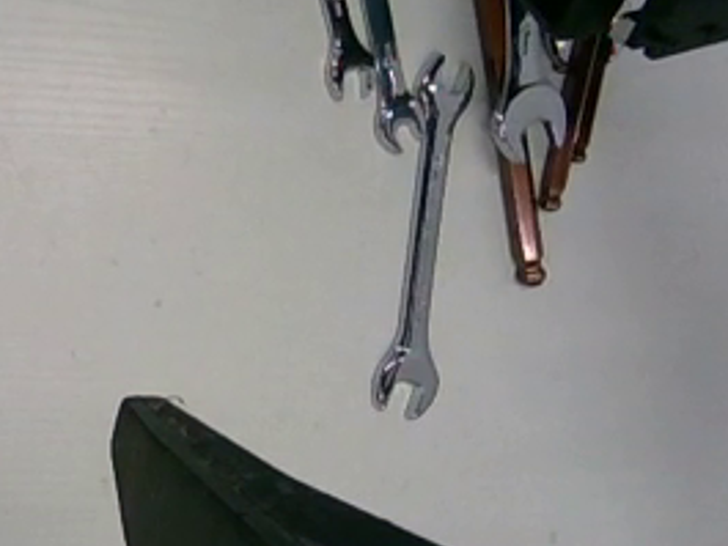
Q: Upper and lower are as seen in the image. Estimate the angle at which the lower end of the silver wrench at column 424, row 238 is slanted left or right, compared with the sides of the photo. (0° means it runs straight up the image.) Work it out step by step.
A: Ends: lower column 401, row 417; upper column 447, row 53
Result: 7° left.
